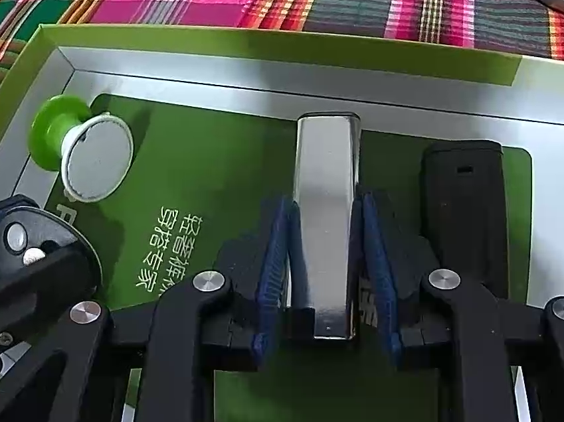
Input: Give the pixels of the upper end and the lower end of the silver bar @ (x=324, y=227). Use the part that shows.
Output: (x=329, y=113) and (x=318, y=339)
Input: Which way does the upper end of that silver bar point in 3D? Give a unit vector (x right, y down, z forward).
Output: x=0.09, y=-0.94, z=0.32
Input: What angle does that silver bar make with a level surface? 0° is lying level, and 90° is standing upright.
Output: 1°.
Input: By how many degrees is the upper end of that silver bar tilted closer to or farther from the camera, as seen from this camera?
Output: Farther by 18°.
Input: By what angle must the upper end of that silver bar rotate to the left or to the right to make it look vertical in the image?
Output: Turn it left by 3°.
